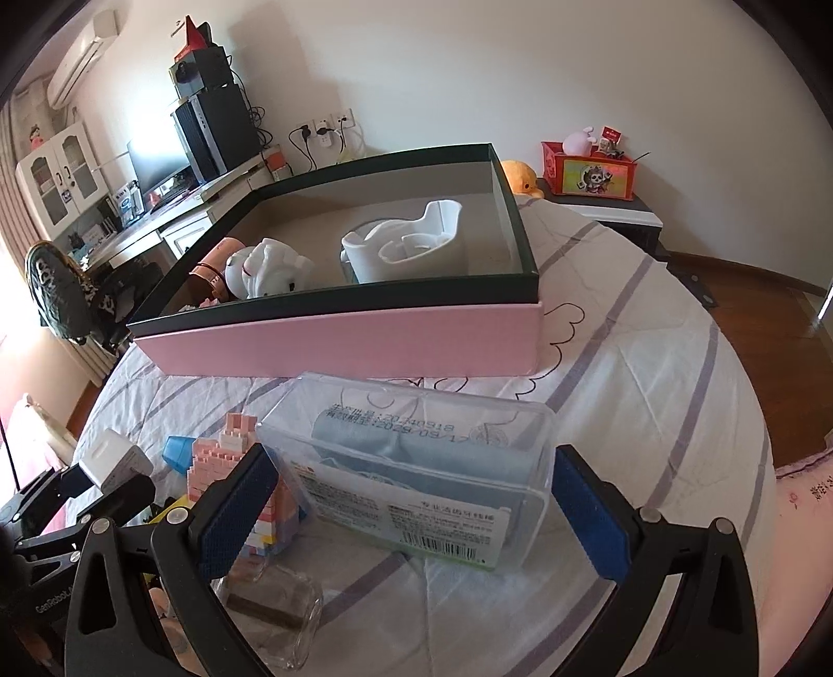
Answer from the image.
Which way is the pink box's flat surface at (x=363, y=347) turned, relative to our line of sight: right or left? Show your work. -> Normal (right, down, forward): [-0.13, 0.71, -0.69]
Result: Left
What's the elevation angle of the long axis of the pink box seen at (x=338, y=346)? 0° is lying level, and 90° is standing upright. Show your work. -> Ends: right (x=544, y=340); left (x=136, y=357)
Axis, left to right (right, down, forward): [0.98, -0.04, -0.22]
Up: [-0.18, -0.68, -0.72]
Result: 0 degrees
